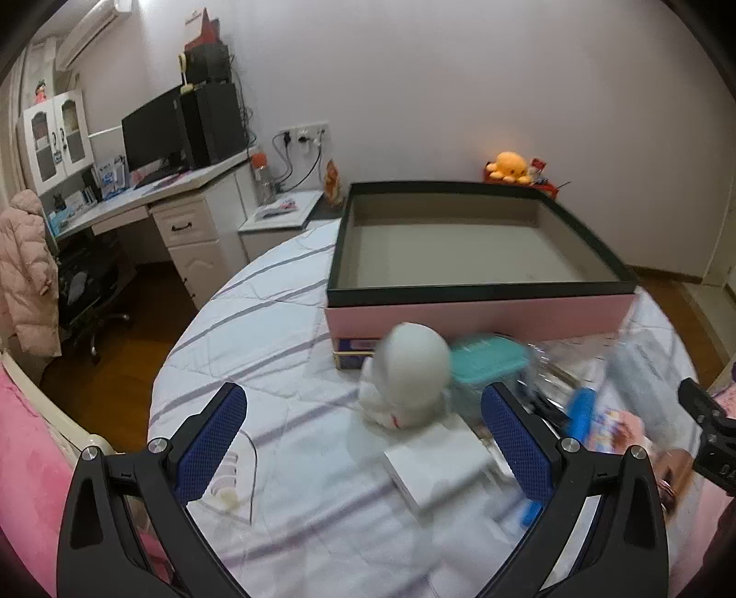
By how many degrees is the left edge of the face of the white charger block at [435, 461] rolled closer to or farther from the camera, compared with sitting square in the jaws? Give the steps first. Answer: Normal (right, down, forward): x=-0.04, y=-0.77, z=-0.64
Line between the fingertips: x=1.00, y=0.01, z=0.04
Result: Farther by 4°
